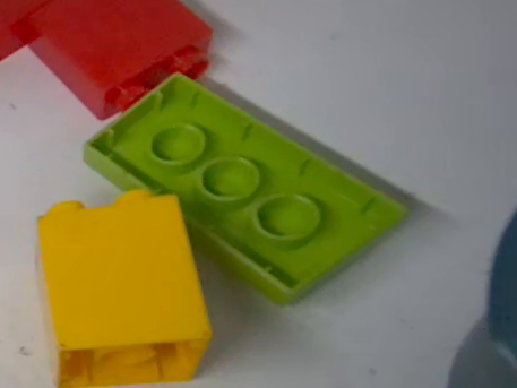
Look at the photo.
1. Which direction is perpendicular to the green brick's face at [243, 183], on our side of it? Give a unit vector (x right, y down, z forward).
x=0.10, y=-0.45, z=-0.89
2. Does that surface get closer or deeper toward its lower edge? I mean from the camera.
Closer
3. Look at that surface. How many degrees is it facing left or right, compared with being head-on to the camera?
6° right
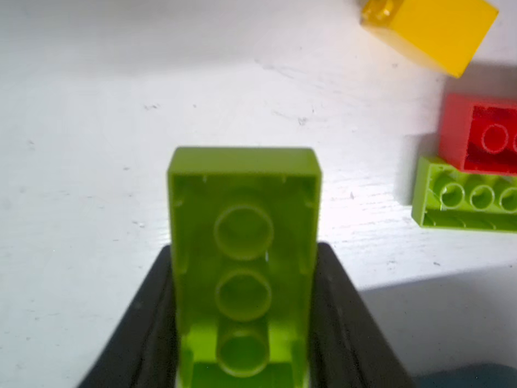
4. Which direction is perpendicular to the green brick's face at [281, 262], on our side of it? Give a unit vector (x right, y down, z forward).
x=0.00, y=0.49, z=-0.87
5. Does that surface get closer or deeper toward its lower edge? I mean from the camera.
Deeper
